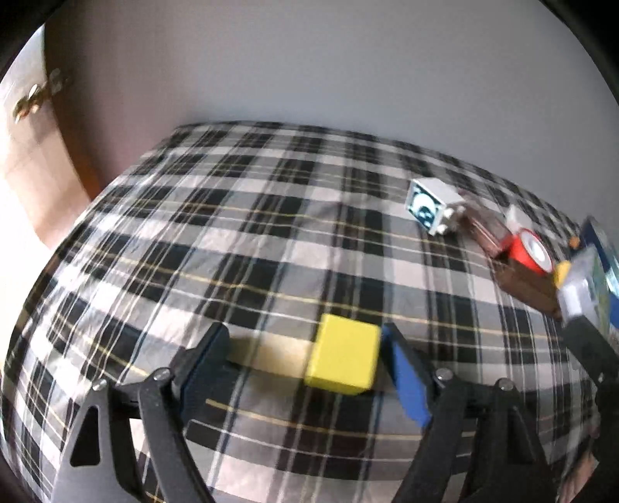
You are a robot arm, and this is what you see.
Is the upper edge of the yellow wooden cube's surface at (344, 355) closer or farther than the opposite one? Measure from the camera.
Farther.

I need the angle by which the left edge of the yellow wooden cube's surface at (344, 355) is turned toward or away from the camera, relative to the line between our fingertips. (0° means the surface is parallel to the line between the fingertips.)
1° away from the camera.

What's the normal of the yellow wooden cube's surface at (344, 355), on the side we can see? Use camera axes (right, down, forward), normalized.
[0.02, -0.61, -0.79]

